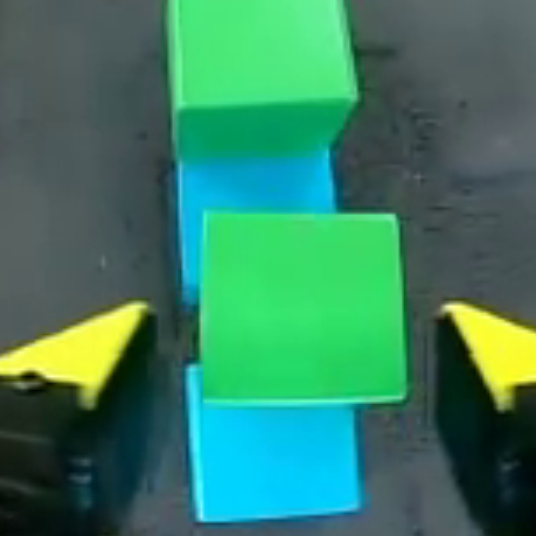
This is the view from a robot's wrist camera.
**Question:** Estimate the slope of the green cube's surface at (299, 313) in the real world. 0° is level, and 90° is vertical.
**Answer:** 2°

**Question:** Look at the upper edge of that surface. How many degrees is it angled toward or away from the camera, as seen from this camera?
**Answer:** away from the camera by 5°

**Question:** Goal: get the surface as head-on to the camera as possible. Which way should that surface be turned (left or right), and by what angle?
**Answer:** turn it left by 7°

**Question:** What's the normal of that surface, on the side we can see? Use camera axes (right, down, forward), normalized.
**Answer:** (0.08, -0.14, -0.99)

